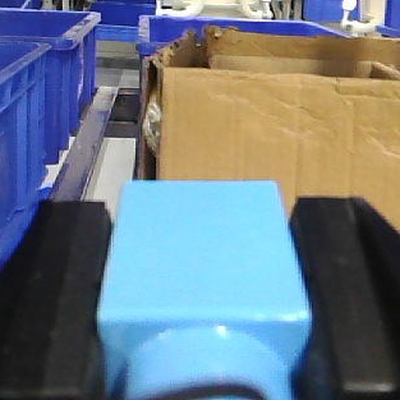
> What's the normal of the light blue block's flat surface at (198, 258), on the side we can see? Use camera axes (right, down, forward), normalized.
x=0.03, y=-0.84, z=-0.54
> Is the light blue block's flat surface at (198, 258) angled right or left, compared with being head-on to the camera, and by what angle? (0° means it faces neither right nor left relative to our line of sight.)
right by 3°
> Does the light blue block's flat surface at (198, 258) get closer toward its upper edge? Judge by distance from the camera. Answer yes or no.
no
